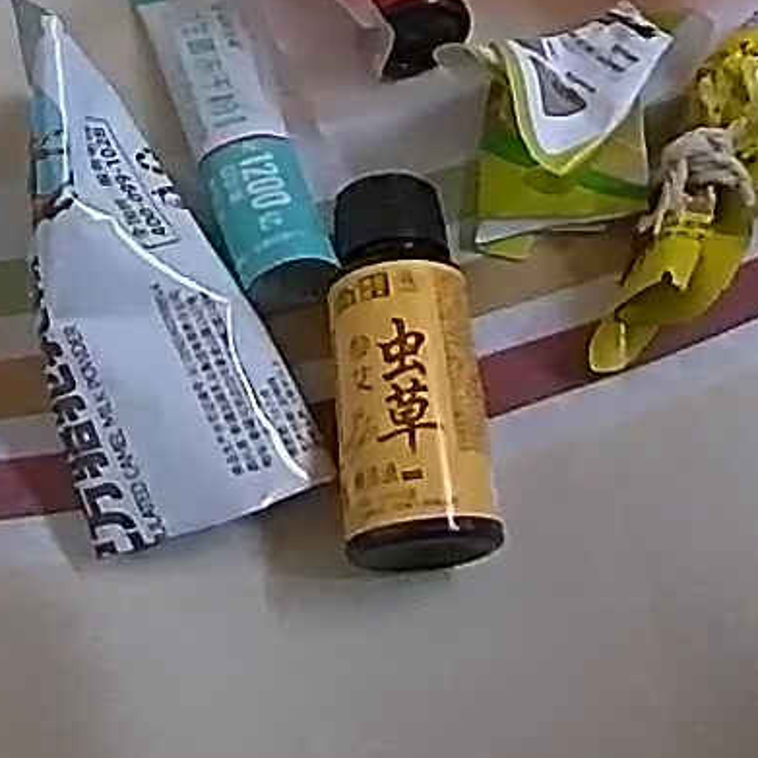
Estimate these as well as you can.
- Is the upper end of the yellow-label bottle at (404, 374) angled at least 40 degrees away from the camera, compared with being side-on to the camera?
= no
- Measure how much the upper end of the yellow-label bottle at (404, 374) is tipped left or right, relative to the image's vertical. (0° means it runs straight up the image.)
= left by 7 degrees
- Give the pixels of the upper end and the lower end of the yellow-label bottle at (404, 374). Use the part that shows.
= (379, 174) and (429, 571)
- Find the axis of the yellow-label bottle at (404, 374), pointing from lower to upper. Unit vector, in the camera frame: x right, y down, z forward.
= [-0.10, -0.90, 0.43]
